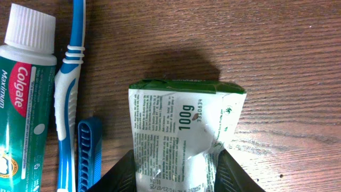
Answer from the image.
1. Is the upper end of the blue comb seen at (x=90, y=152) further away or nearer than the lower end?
nearer
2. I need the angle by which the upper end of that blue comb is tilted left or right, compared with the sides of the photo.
right by 2 degrees
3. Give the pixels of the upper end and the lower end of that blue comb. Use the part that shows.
(x=91, y=117) and (x=89, y=191)
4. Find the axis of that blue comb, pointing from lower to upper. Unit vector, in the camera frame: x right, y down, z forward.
x=0.14, y=-0.96, z=-0.23
